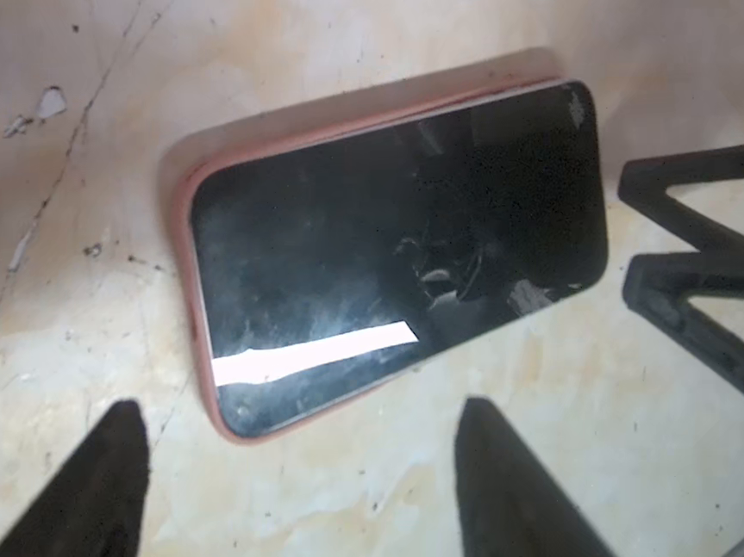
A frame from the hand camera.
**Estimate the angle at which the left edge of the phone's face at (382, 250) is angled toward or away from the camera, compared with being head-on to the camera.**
34 deg toward the camera

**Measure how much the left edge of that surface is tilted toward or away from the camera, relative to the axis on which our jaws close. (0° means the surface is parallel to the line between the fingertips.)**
24 deg toward the camera

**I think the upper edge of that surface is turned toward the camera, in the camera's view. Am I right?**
Yes

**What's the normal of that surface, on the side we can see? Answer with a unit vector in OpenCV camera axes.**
[0.52, 0.29, -0.81]

